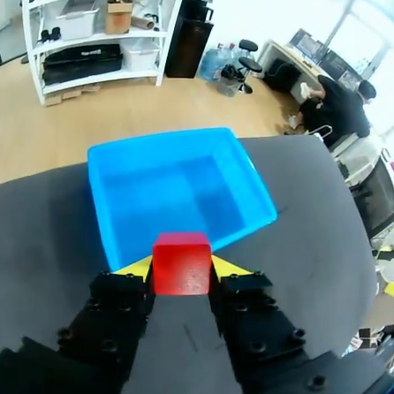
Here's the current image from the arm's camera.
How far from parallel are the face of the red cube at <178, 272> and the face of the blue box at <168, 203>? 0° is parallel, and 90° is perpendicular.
21 degrees.

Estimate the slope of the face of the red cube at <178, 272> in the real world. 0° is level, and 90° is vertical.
22 degrees.

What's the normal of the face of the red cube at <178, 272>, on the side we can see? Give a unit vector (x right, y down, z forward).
x=0.10, y=-0.11, z=-0.99

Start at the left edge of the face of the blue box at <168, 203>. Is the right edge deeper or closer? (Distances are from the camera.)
Deeper.

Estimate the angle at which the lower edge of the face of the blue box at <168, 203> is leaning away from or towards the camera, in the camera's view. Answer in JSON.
{"direction": "towards", "degrees": 21}

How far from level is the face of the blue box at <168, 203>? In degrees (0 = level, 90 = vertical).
2 degrees.

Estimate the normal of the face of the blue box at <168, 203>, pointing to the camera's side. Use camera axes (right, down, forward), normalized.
x=0.32, y=-0.39, z=-0.86

